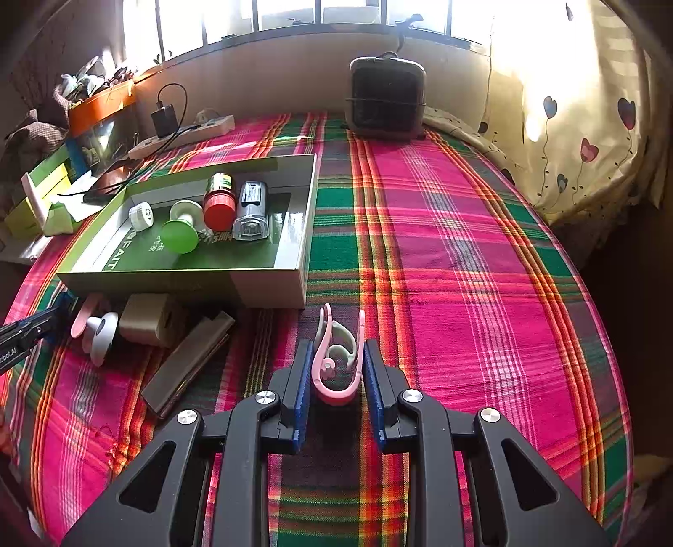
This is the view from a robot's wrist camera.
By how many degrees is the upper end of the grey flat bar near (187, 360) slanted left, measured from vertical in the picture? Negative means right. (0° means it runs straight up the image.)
-38
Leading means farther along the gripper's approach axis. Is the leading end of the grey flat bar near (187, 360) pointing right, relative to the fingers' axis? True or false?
true
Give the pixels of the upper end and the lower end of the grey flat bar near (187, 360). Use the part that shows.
(227, 312) and (150, 409)
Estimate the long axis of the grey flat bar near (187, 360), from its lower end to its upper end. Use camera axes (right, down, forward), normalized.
(0.49, -0.66, 0.56)
